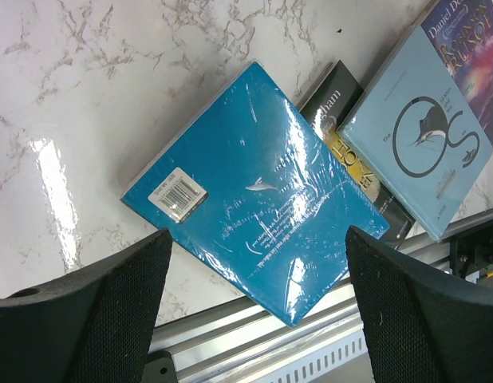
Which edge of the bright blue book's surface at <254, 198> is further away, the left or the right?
The right edge

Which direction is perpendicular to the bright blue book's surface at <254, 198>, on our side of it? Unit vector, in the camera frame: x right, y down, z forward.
x=0.26, y=0.27, z=-0.93

